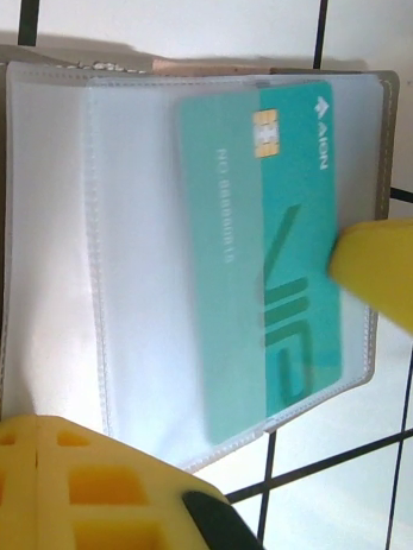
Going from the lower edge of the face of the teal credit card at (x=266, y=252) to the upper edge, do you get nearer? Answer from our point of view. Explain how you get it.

Normal (right, down, forward): x=0.75, y=0.13, z=-0.65
Result: Yep.

